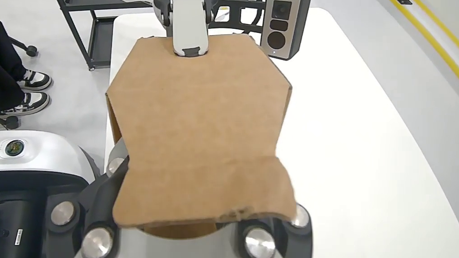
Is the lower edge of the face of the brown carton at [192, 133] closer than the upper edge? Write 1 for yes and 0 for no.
1
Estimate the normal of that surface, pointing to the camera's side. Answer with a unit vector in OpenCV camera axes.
(0.06, -0.66, -0.75)
